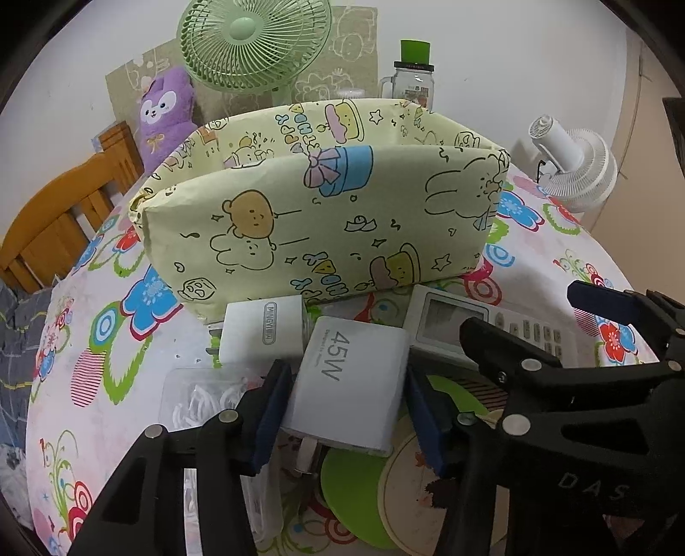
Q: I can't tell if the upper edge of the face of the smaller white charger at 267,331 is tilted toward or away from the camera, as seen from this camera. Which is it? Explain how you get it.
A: Normal (right, down, forward): (-0.03, -0.68, -0.73)
Result: away
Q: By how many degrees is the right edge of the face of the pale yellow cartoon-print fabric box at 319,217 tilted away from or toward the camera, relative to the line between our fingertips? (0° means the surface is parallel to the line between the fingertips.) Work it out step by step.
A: Normal (right, down, forward): (0.22, 0.71, -0.66)
Line between the fingertips: (1.00, 0.01, 0.00)
Result: away by 13 degrees
